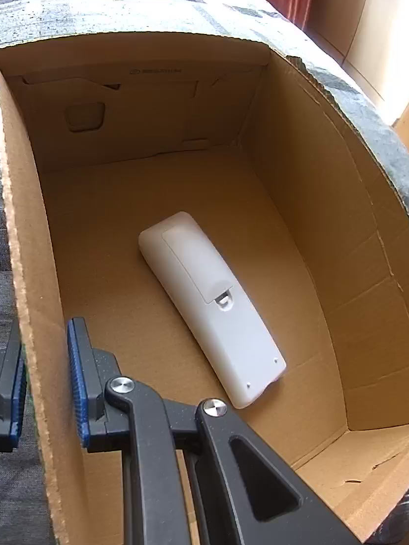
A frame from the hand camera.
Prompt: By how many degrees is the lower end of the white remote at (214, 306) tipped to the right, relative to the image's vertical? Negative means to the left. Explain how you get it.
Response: Ends: lower (263, 395); upper (156, 220)
Result: 31

